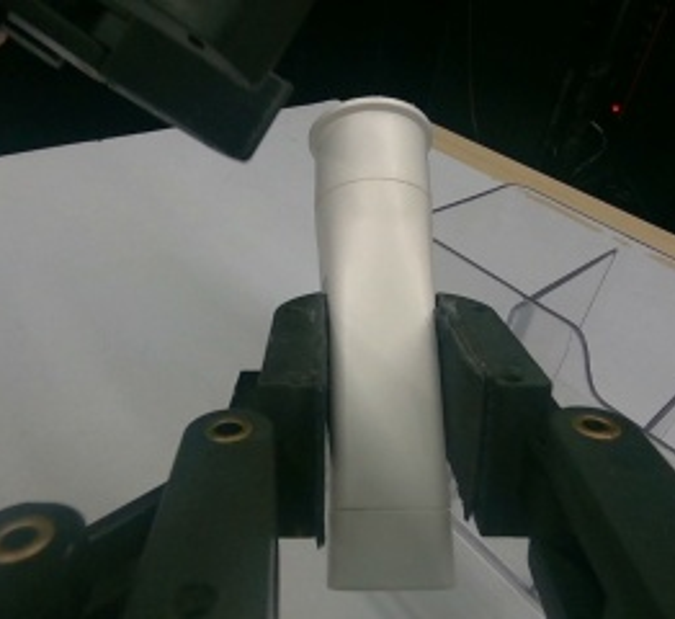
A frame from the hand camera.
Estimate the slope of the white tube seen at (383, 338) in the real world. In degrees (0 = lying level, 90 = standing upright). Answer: 33 degrees
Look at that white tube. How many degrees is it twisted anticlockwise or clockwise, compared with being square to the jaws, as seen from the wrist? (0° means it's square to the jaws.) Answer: Anticlockwise by 2 degrees
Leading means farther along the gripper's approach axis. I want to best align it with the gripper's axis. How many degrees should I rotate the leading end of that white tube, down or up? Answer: Turn it down by 53 degrees
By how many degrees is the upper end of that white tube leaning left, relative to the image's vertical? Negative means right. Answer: 3
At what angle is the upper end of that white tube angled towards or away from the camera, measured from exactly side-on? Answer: Away by 19 degrees
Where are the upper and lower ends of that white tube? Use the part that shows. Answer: (369, 98) and (396, 589)
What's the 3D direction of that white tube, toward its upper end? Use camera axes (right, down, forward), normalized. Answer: (-0.03, -0.95, 0.32)
